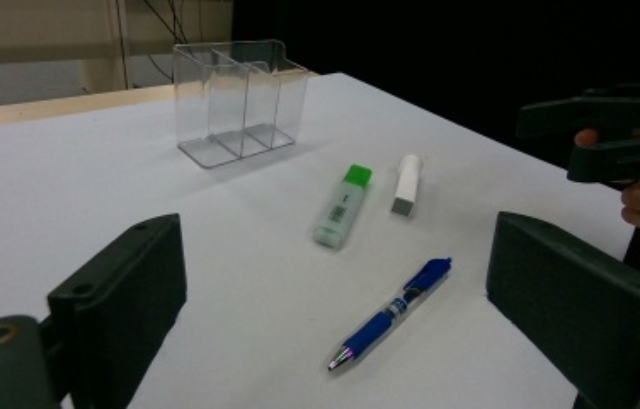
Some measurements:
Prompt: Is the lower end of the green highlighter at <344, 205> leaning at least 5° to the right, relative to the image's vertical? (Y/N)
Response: N

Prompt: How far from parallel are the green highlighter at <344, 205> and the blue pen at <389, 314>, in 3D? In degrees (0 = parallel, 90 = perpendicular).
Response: 25°.

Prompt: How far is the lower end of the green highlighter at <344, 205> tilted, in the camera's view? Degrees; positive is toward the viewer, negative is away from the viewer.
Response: 55

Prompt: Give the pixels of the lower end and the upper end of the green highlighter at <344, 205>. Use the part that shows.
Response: <325, 245> and <363, 166>

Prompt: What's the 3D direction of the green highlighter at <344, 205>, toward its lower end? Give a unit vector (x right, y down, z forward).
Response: x=-0.31, y=0.54, z=-0.79

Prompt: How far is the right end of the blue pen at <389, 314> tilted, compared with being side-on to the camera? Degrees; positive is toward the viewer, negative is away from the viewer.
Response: -43

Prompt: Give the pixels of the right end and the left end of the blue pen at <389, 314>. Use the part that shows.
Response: <448, 258> and <330, 371>

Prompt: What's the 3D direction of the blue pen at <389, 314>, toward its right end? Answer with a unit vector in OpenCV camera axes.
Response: x=0.67, y=-0.33, z=0.67

